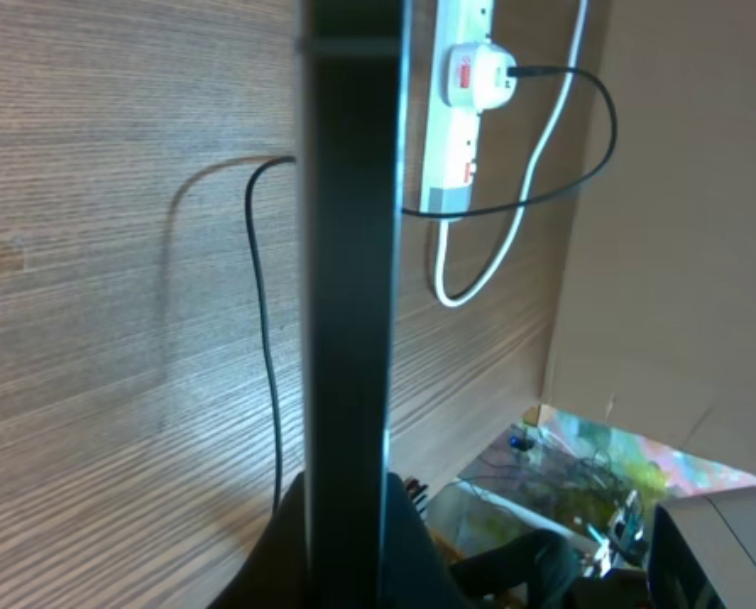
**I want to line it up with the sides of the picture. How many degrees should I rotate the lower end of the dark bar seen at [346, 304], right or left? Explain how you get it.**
Ends: lower [339, 606]; upper [354, 0]
Result: turn it right by 1 deg

